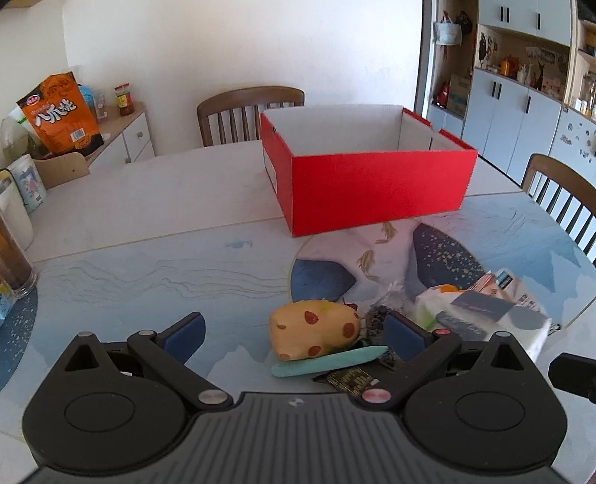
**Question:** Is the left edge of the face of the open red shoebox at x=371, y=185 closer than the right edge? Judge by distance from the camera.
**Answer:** Yes.

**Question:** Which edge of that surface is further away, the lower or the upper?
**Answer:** The lower edge.

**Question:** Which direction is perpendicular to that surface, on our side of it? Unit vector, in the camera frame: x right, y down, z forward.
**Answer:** [0.25, 0.68, -0.69]

